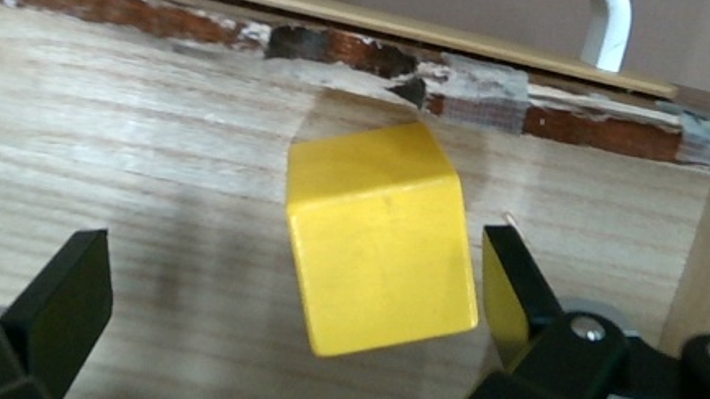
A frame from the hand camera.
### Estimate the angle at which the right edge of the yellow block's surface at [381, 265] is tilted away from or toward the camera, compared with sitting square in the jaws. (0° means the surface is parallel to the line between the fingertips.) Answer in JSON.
{"direction": "away", "degrees": 1}

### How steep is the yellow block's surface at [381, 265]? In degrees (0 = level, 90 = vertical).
5 degrees

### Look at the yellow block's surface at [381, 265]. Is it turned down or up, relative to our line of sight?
down

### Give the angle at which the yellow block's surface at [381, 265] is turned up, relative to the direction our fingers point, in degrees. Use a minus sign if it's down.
0

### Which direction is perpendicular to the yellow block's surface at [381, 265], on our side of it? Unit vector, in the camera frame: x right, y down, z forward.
x=0.04, y=0.40, z=-0.91

